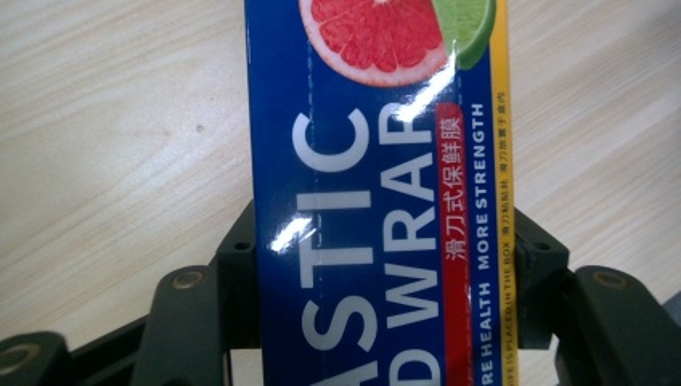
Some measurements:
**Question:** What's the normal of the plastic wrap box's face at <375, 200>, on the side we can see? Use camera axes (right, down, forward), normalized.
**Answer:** [0.02, 0.03, -1.00]

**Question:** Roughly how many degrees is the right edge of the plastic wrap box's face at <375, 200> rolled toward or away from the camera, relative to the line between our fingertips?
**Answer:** away from the camera by 1°

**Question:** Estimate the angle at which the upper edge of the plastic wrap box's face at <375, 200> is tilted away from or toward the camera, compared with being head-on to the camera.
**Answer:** toward the camera by 3°

